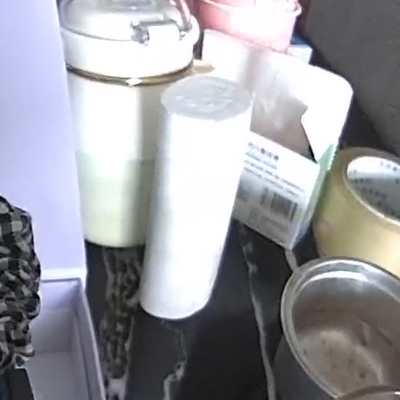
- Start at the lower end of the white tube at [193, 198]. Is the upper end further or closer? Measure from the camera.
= closer
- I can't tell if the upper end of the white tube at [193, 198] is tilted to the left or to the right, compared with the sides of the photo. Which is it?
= right
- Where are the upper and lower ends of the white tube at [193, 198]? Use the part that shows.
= [208, 75] and [171, 320]
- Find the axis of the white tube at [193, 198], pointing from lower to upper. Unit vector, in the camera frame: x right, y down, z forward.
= x=0.14, y=-0.81, z=-0.57
